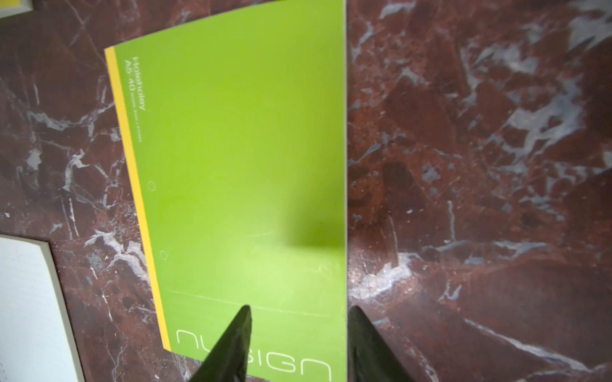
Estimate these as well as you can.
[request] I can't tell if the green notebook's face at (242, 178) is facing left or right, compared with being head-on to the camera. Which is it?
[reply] Left
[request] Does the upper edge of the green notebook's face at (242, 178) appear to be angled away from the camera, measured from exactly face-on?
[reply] No
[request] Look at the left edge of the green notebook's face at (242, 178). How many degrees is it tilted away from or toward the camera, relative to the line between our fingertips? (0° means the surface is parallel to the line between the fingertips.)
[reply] Away from the camera by 13°
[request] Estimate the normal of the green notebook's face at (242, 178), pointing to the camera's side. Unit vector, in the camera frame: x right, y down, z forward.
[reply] (-0.21, 0.19, -0.96)
